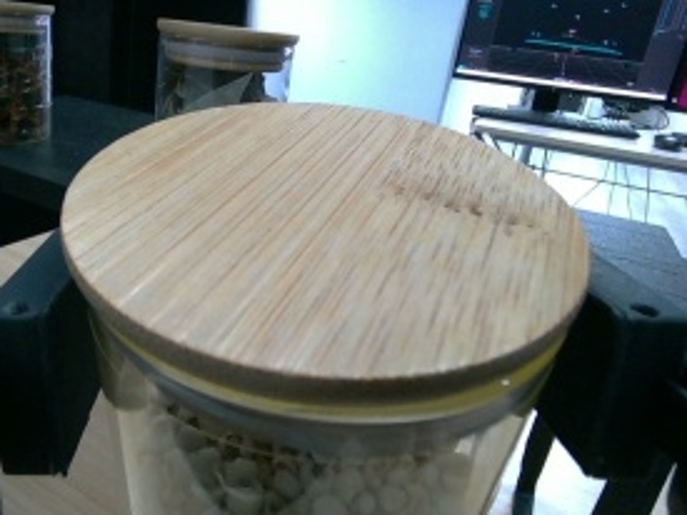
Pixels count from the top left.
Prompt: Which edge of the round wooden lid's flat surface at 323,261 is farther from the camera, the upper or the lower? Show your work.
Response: Normal (right, down, forward): [0.12, -0.80, -0.58]
Result: the upper edge

